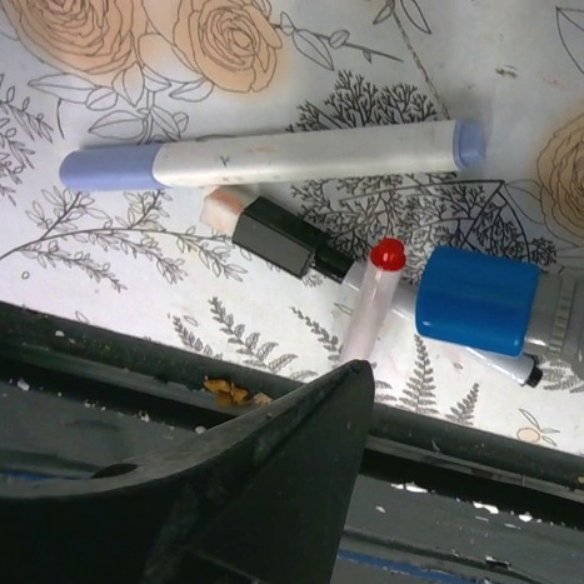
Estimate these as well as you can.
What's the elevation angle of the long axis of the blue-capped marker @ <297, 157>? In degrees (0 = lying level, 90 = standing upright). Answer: 0 degrees
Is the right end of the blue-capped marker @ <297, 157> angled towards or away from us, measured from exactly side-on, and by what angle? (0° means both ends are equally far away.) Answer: 32 degrees towards us
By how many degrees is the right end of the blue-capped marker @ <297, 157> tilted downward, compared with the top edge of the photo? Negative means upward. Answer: -4
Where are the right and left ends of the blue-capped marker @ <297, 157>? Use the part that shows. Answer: <485, 143> and <59, 175>
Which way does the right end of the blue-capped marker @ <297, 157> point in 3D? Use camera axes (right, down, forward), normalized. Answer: [0.86, -0.04, -0.50]
